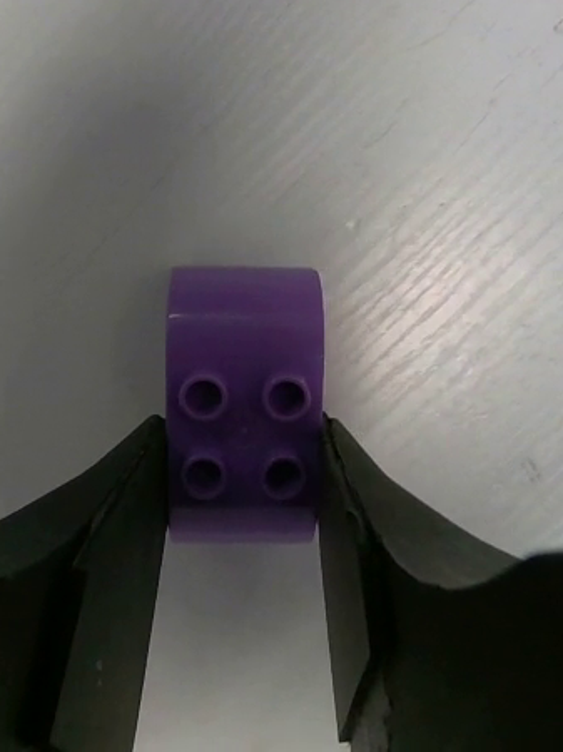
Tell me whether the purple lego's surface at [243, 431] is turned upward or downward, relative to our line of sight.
down
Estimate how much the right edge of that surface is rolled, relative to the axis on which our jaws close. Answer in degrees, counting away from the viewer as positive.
2
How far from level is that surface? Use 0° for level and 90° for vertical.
2°
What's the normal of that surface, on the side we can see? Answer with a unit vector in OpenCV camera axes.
[0.04, 0.25, -0.97]
